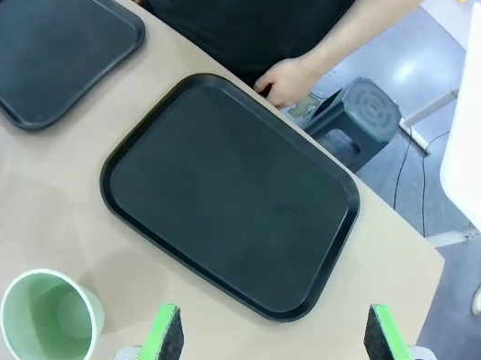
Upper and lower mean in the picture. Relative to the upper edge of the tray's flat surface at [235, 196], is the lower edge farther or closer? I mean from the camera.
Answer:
closer
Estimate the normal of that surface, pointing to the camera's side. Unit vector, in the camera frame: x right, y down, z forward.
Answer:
[0.28, -0.32, -0.91]
